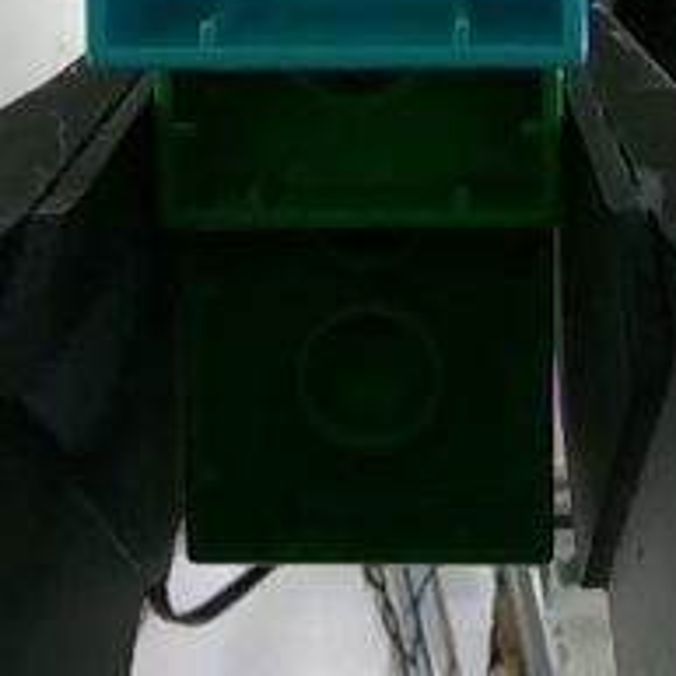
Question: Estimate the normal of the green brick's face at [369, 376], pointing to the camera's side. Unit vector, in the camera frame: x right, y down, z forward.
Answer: [-0.11, 0.40, -0.91]

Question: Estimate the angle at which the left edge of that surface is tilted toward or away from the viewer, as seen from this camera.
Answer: 6° away from the viewer

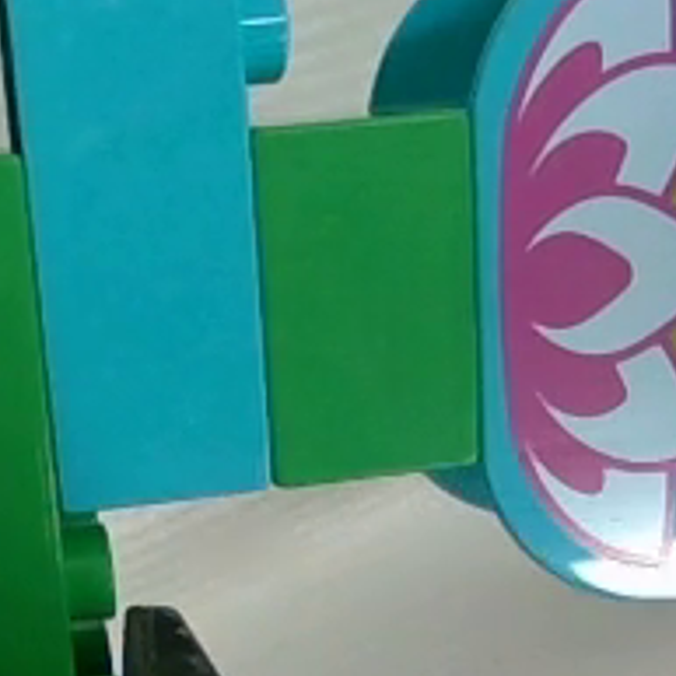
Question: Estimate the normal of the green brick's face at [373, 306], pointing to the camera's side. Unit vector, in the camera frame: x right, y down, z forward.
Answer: [0.24, 0.14, -0.96]

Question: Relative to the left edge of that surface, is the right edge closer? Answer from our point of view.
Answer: no

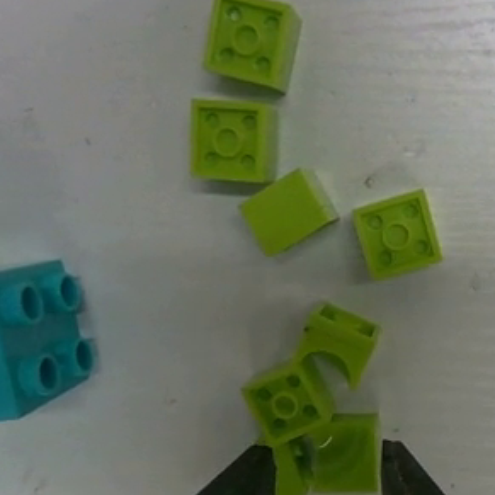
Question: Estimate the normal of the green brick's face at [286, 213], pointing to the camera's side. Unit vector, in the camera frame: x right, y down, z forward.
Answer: [-0.24, 0.13, -0.96]

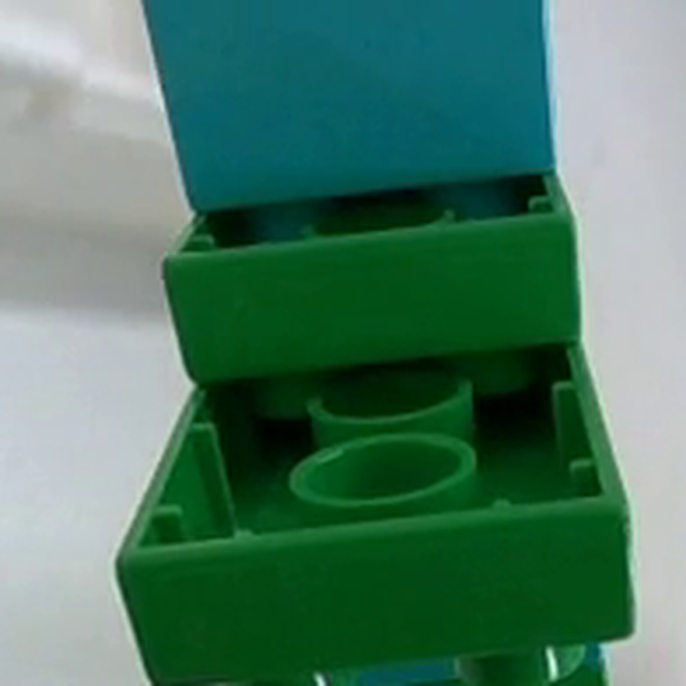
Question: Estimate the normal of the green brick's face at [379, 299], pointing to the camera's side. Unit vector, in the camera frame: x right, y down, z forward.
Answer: [-0.10, 0.25, -0.96]

